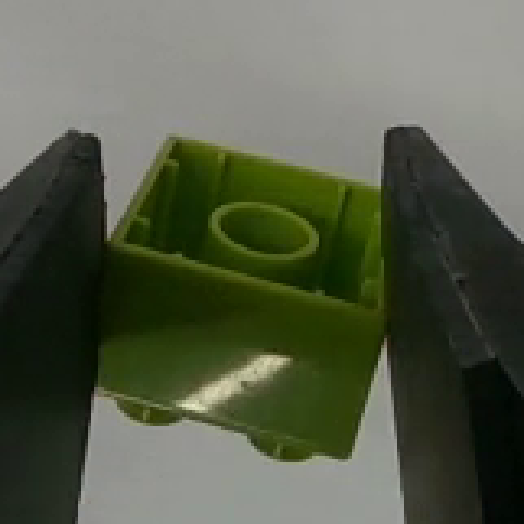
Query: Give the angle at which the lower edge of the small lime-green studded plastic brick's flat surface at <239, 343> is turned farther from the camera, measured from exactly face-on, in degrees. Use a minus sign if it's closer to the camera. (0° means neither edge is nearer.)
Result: 26
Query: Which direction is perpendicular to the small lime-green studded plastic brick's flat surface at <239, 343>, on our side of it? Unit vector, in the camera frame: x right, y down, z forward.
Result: x=-0.05, y=0.38, z=-0.93
